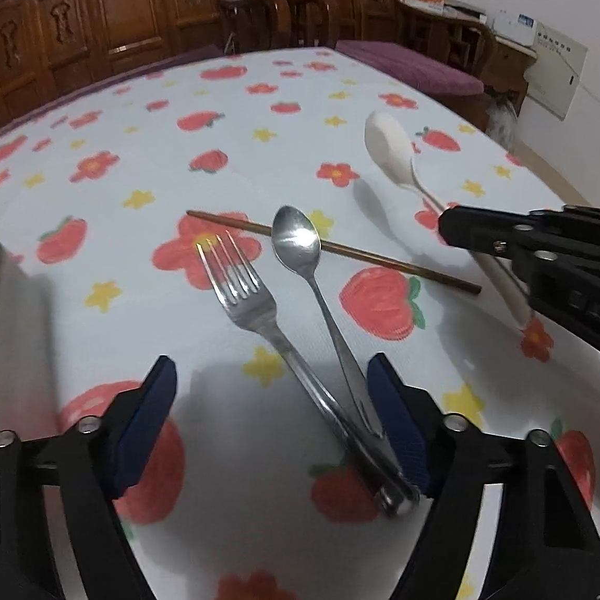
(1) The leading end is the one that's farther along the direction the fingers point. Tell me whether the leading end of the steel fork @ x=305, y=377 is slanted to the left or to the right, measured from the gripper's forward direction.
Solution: to the left
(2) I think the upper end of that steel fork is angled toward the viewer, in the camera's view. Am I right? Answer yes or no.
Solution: no
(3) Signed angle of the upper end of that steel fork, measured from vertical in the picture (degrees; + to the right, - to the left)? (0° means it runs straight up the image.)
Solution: -37
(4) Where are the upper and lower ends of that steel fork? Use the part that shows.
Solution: x=205, y=238 and x=409, y=509
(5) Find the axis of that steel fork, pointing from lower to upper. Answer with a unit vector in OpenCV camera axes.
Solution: x=-0.58, y=-0.69, z=0.43
